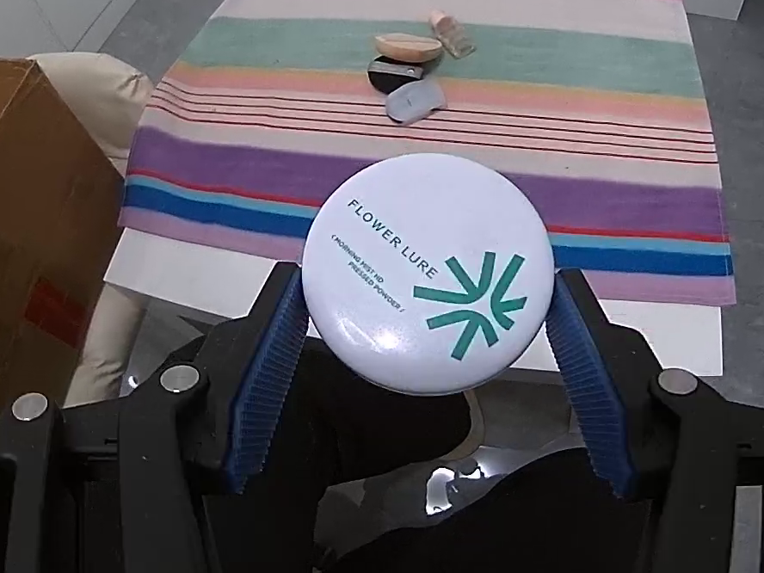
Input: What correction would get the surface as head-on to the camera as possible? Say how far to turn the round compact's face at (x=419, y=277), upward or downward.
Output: Turn it down by 16°.
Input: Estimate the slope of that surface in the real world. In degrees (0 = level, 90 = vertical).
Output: 9°.
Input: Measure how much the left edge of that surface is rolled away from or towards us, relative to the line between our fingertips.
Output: Towards by 1°.
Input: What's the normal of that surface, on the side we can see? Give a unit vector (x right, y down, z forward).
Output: x=-0.05, y=-0.27, z=-0.96
